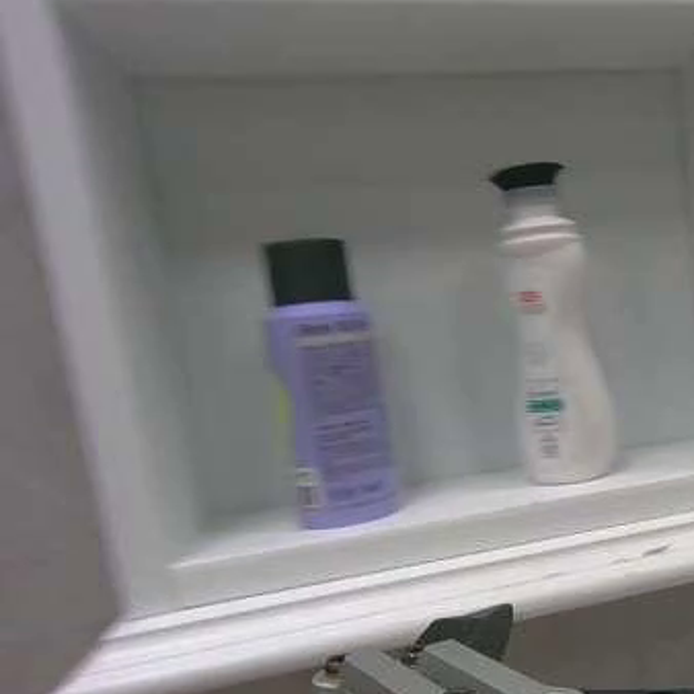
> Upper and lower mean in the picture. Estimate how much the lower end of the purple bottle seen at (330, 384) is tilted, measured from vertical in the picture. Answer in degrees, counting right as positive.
11
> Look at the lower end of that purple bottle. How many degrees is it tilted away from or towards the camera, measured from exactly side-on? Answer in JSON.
{"direction": "towards", "degrees": 1}
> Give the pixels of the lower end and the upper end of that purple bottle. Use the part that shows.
(358, 522) and (301, 239)
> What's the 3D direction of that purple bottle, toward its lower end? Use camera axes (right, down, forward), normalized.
[0.17, 0.98, -0.05]
